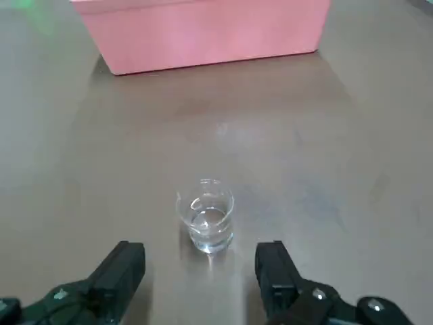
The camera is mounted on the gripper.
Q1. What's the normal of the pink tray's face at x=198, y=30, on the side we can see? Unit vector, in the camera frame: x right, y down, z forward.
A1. [0.08, 0.82, -0.57]

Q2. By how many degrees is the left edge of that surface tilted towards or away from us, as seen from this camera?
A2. Towards by 2°.

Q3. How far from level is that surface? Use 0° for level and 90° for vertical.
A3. 85°.

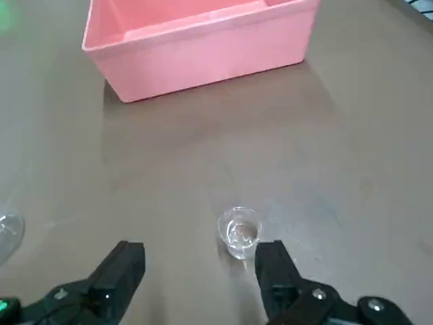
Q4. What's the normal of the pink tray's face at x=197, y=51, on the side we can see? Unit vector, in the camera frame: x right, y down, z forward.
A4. [0.20, 0.85, -0.49]

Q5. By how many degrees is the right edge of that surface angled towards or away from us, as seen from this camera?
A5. Away by 11°.

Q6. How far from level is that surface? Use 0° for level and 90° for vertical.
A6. 85°.

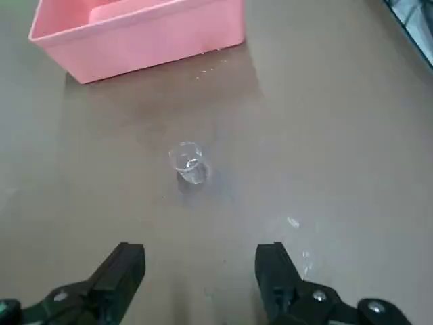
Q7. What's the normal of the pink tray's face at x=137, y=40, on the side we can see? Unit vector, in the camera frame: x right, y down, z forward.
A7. [0.15, 0.91, -0.38]

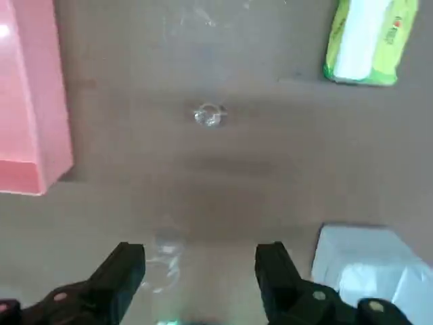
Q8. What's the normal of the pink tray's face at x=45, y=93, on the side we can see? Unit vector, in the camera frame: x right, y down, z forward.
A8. [1.00, 0.07, 0.06]

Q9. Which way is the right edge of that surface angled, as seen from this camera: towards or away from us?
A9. Away.

